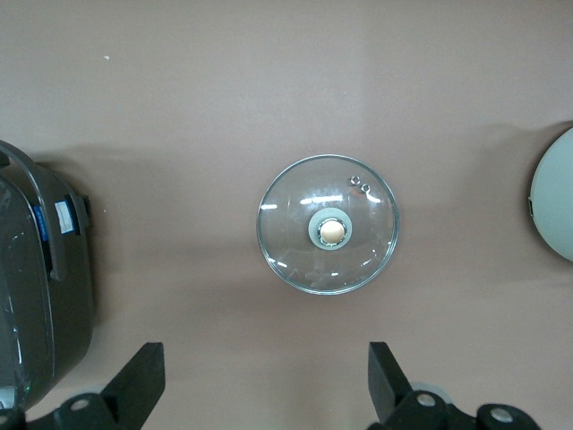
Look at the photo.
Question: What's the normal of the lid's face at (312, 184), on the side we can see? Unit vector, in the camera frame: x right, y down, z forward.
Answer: (0.00, 0.15, -0.99)

